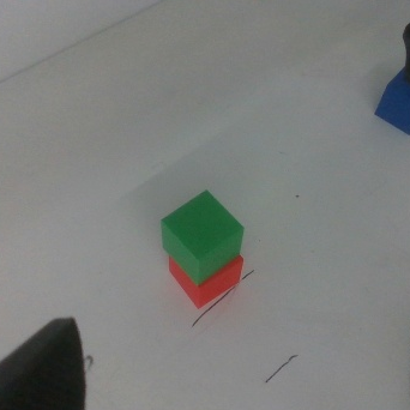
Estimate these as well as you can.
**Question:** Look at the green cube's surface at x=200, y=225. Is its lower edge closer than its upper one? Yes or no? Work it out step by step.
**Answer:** Normal (right, down, forward): x=0.04, y=-0.41, z=-0.91
Result: yes

